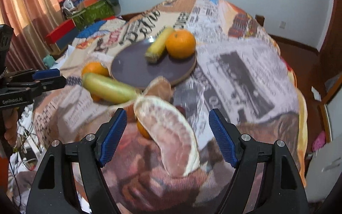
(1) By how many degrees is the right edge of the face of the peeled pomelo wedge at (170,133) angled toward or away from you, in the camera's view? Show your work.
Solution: Normal (right, down, forward): (0.15, -0.39, -0.91)
Result: away by 9 degrees
